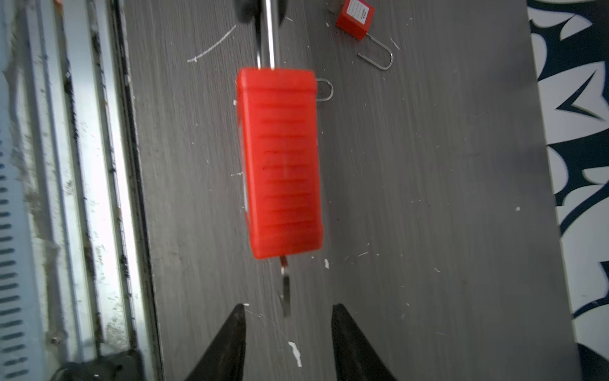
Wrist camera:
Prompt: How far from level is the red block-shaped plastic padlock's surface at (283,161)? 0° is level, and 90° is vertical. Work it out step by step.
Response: Normal (right, down, forward): [0.30, 0.09, -0.95]
Up: [0.31, -0.06, -0.95]
Result: 9°

